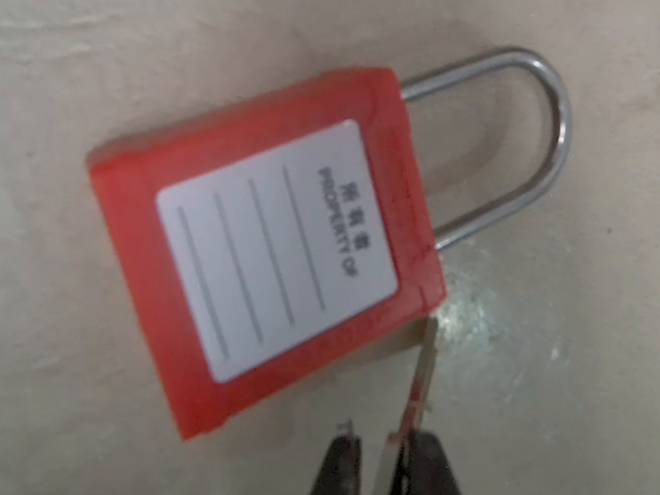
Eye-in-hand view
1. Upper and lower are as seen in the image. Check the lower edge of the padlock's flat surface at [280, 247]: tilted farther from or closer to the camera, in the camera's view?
Farther.
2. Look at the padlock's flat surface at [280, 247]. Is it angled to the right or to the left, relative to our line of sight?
Right.
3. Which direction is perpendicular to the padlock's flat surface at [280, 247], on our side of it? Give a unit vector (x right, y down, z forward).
x=0.39, y=0.22, z=-0.90
